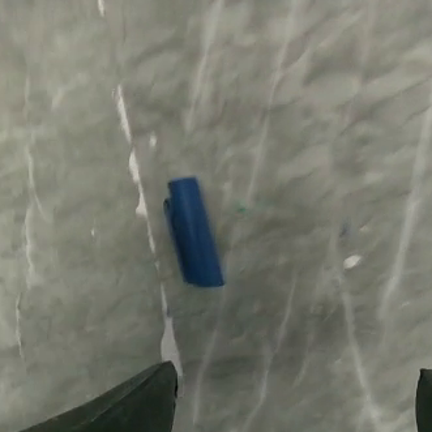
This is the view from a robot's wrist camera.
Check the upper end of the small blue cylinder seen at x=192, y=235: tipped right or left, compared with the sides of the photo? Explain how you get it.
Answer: Ends: upper x=178, y=178; lower x=205, y=290
Result: left
